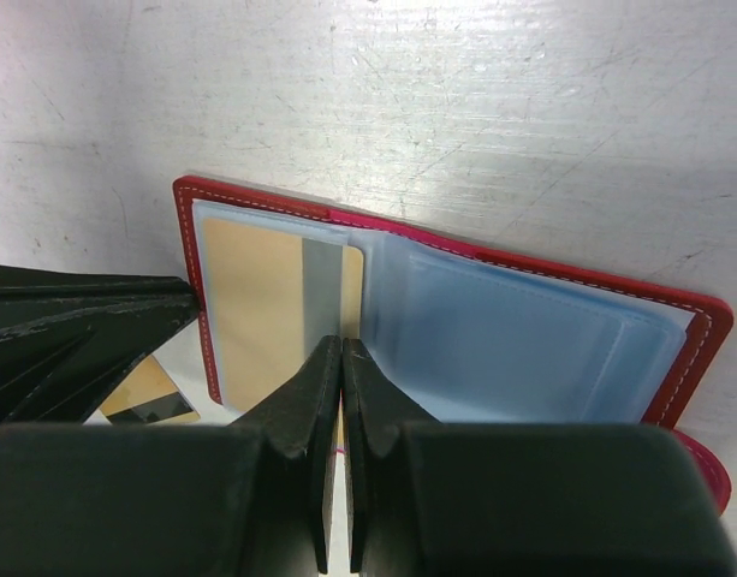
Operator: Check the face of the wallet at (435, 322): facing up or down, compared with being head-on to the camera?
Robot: down
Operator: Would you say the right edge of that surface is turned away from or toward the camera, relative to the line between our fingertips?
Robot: toward the camera
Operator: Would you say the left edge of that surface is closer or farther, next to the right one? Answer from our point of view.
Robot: farther
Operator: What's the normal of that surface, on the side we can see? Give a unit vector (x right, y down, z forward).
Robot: (-0.39, 0.47, -0.79)
